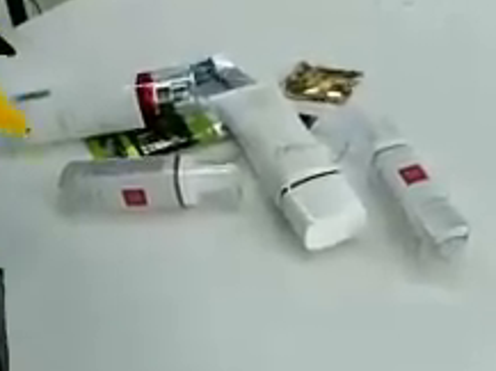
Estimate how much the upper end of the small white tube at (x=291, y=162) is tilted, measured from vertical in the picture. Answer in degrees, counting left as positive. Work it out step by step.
Ends: upper (x=237, y=81); lower (x=345, y=242)
Result: 34
